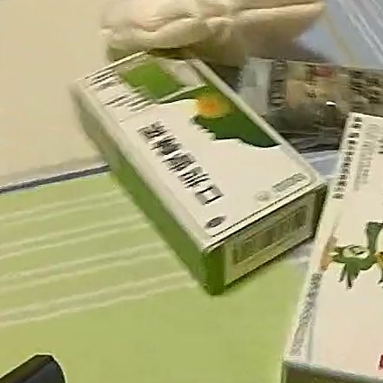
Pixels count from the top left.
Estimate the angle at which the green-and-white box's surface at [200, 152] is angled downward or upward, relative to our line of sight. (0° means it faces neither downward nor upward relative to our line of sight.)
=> upward by 45 deg
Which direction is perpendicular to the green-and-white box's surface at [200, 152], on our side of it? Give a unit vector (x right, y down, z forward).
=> x=-0.07, y=-0.66, z=-0.75
